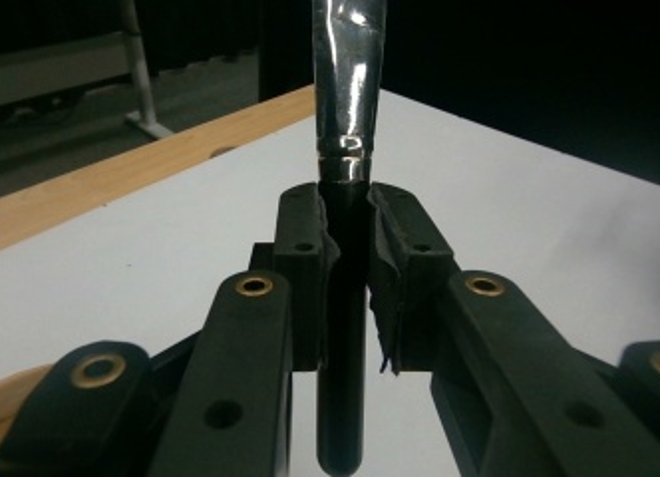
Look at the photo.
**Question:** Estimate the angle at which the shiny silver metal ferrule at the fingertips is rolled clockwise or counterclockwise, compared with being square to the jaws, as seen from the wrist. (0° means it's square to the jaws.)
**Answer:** Clockwise by 3°.

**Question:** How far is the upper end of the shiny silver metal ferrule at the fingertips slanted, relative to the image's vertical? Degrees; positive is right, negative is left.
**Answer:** 3

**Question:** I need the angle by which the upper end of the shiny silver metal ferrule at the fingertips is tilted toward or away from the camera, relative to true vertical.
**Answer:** Away by 28°.

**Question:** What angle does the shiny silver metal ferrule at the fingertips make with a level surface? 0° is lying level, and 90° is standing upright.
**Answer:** 62°.

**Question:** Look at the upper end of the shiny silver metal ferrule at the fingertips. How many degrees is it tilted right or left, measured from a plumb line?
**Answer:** Left by 4°.

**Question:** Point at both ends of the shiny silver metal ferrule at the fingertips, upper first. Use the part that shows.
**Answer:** column 353, row 0 and column 342, row 182

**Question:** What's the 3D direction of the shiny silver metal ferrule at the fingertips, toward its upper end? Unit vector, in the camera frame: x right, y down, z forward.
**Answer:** [0.05, -0.98, -0.20]

